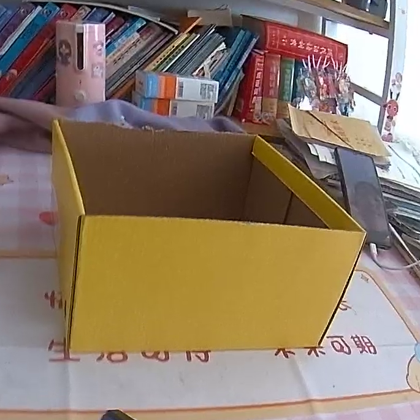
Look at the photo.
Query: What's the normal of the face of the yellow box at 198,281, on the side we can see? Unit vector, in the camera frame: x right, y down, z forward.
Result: x=0.34, y=0.48, z=-0.81
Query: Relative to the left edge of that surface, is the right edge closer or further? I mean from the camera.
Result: further
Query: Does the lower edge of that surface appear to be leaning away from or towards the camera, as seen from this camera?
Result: away
